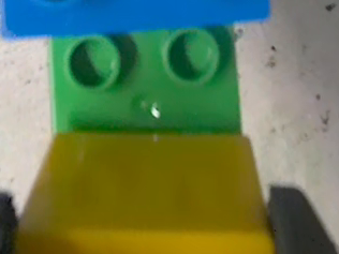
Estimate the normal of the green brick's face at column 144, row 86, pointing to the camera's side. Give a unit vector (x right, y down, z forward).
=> x=0.06, y=0.53, z=-0.85
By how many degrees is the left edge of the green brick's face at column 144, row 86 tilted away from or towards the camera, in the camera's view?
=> Towards by 2 degrees.
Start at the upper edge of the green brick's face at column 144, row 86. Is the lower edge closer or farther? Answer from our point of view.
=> Farther.
